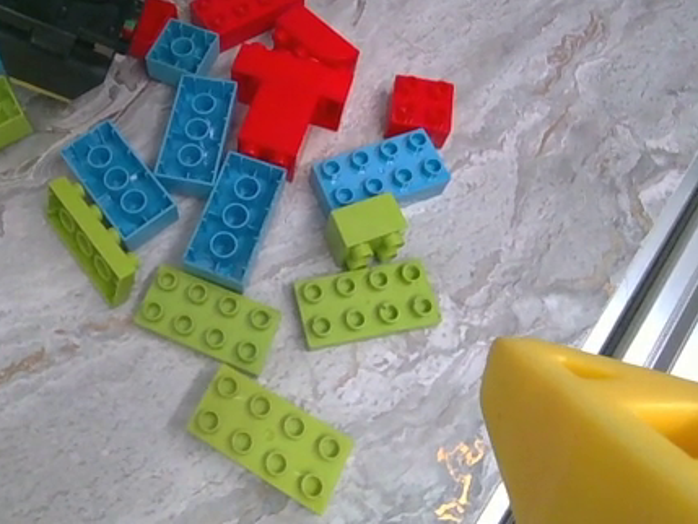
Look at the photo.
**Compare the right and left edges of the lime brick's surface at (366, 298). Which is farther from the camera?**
right

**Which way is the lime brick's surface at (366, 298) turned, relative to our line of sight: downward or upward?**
up

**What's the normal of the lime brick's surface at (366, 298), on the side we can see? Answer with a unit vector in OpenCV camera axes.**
(0.12, -0.31, -0.94)

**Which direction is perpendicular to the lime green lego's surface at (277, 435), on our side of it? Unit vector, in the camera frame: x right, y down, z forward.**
(0.14, -0.32, -0.94)

